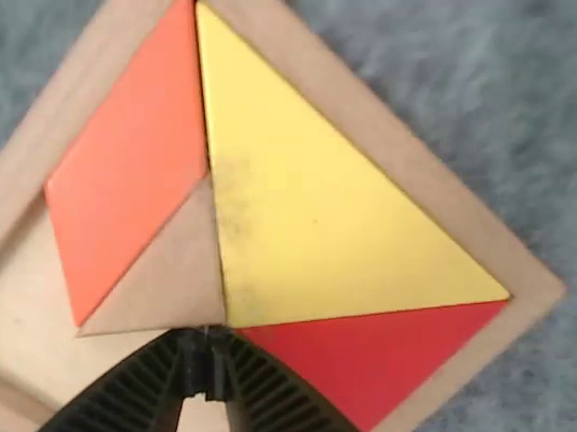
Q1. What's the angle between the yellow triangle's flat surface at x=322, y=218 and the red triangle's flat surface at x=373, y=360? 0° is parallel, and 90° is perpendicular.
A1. 0°

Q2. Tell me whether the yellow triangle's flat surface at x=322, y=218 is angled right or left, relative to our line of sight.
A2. right

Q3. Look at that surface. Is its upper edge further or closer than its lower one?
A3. closer

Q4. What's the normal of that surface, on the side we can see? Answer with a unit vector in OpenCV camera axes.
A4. x=0.14, y=0.24, z=-0.96

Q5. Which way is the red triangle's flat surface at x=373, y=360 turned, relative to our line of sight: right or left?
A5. right

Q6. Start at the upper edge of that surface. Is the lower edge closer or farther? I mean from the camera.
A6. farther

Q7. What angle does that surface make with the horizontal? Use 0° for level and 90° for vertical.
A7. 1°

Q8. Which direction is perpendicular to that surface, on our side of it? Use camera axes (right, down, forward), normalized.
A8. x=0.14, y=0.25, z=-0.96

